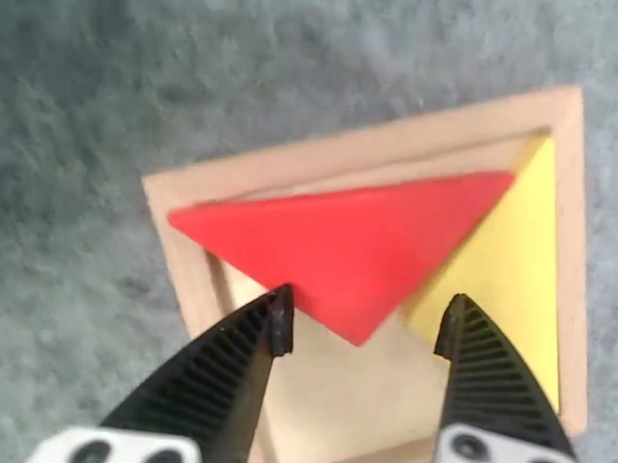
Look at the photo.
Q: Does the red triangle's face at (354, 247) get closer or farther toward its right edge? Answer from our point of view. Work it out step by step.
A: Normal (right, down, forward): [0.12, 0.28, -0.95]
Result: Farther
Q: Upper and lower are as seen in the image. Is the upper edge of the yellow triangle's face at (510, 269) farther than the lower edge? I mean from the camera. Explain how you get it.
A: Normal (right, down, forward): [0.13, 0.27, -0.95]
Result: No
